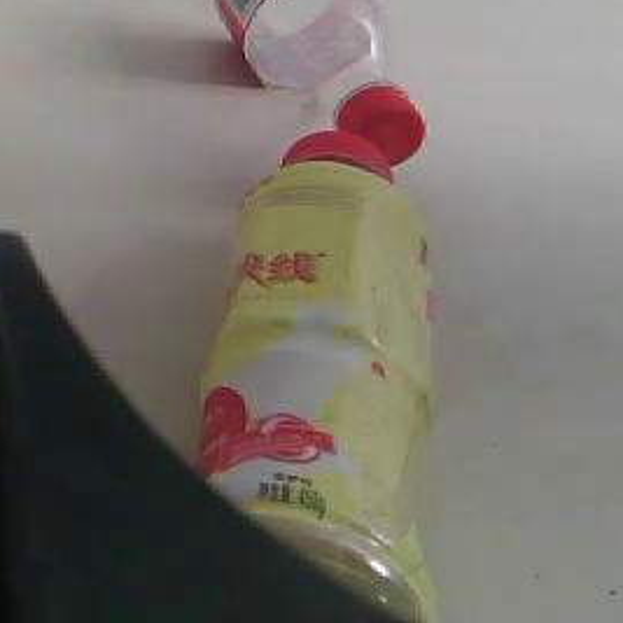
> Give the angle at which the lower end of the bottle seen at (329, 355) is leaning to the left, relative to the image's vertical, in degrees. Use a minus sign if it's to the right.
5
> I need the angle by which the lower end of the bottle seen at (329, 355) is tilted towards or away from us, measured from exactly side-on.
towards by 49 deg
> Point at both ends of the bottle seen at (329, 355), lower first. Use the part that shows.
(308, 601) and (347, 132)
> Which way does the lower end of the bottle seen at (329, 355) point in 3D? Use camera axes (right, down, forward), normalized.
(-0.09, 0.65, -0.75)
